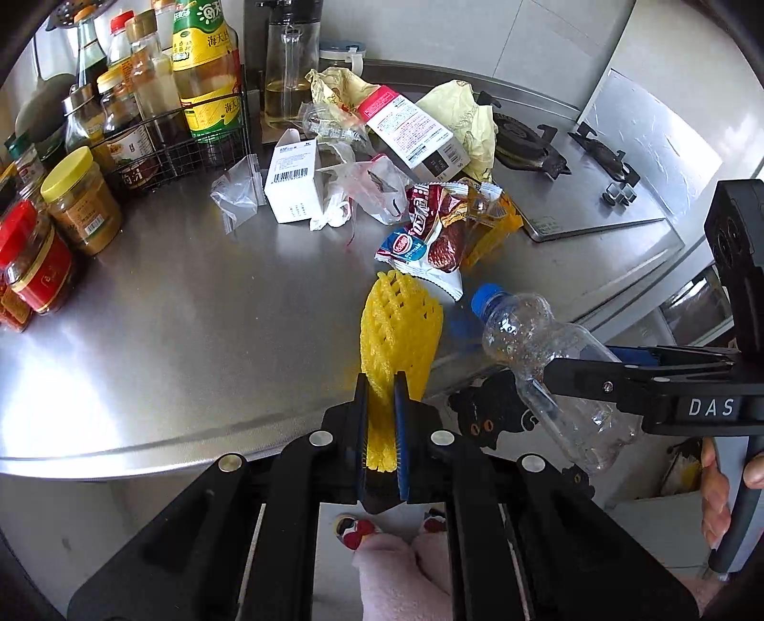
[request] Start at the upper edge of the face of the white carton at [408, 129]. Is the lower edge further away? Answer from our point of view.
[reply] no
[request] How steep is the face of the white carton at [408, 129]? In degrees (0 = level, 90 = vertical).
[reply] 46°
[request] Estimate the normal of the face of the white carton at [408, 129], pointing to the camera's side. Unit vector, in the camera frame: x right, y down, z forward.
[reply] [-0.52, -0.08, -0.85]
